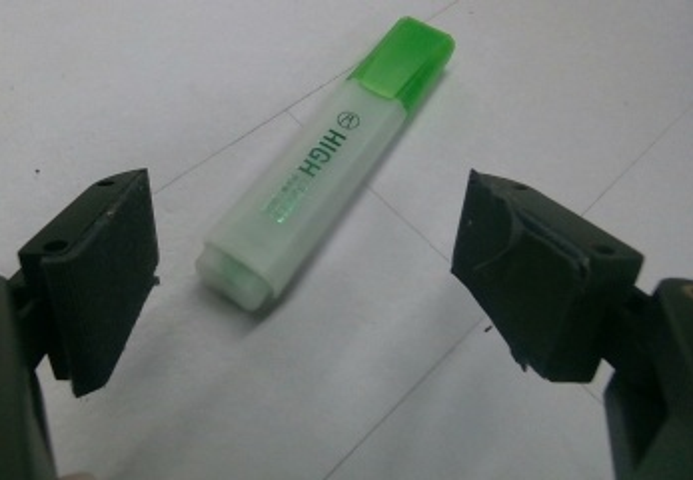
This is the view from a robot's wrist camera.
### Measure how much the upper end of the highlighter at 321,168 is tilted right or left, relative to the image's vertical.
right by 38°

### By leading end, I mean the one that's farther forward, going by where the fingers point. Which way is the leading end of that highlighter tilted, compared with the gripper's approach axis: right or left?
right

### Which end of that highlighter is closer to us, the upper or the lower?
lower

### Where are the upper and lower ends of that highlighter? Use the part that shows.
435,24 and 220,295

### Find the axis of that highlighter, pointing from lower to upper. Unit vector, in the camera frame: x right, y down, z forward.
(0.50, -0.73, 0.46)

